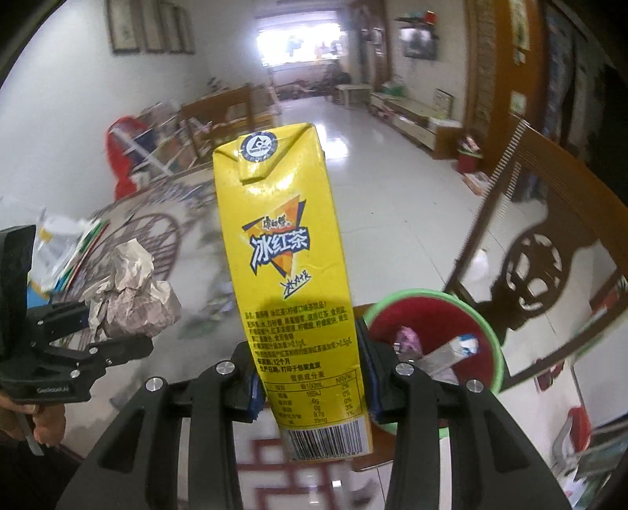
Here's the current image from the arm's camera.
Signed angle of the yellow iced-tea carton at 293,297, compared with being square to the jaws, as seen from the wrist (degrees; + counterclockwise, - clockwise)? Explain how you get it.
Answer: Ends: upper 264,128; lower 333,462
Axis, lower to upper (right, down, forward): (-0.19, -0.98, 0.00)
Fingers: (0.00, -0.22, 0.98)
Result: 11
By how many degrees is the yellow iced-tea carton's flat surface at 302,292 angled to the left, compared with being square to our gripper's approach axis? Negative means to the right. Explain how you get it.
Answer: Normal (right, down, forward): (0.01, 0.00, -1.00)
Fingers: (0.00, -0.22, 0.98)
Result: -1
